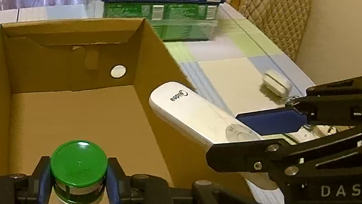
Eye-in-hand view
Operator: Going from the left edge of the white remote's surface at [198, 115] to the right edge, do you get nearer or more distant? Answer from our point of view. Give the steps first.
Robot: Normal (right, down, forward): x=0.24, y=-0.71, z=-0.66
Result: more distant
